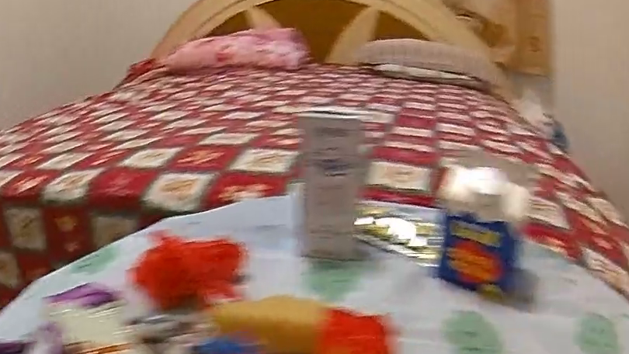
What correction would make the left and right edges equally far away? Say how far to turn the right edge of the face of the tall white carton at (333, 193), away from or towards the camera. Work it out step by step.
Normal (right, down, forward): [-0.05, 0.27, -0.96]
Result: turn it 1 degree away from the camera

